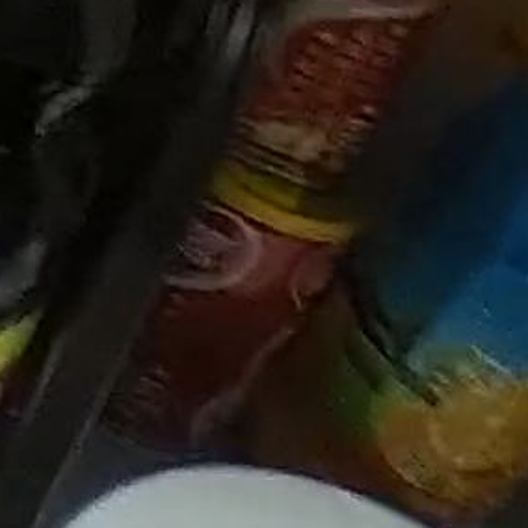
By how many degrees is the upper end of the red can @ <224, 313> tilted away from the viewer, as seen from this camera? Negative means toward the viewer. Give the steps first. Ends: upper <292, 182>; lower <155, 446>
Axis, lower to upper (right, down, forward): (0.42, -0.79, -0.45)
Result: -30
